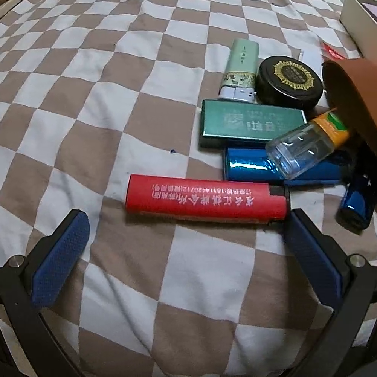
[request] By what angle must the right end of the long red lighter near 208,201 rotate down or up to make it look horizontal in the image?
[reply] Turn it 4 degrees up.
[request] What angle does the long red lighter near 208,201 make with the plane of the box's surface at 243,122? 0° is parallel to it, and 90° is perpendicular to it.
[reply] 1 degree.
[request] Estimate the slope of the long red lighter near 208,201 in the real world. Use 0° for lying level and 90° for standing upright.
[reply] 1 degree.
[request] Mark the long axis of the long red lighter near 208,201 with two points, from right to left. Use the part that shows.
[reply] 289,204 and 126,193
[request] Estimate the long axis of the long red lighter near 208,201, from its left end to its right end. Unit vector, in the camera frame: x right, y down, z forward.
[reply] [1.00, 0.08, -0.03]
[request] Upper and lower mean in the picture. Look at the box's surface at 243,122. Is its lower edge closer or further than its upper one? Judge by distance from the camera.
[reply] Closer.
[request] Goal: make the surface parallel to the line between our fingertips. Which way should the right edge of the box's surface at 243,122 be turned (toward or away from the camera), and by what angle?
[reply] Turn it 3 degrees away from the camera.
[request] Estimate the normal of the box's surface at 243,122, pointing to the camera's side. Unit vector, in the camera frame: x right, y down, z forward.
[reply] [-0.01, -0.35, -0.94]
